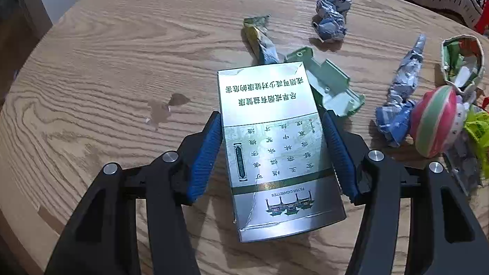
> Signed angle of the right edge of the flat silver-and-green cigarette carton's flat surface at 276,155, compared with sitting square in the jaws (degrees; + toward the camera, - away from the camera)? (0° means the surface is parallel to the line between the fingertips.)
-3
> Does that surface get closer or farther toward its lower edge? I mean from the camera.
closer
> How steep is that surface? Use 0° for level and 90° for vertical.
5°
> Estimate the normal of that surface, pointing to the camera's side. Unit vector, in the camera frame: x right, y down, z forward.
(-0.05, -0.28, -0.96)
